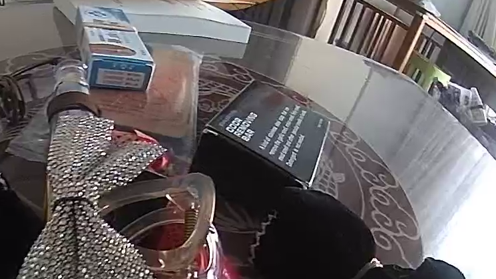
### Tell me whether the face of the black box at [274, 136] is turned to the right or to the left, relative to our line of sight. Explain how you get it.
Normal (right, down, forward): (0.41, -0.79, -0.46)
Result: to the right

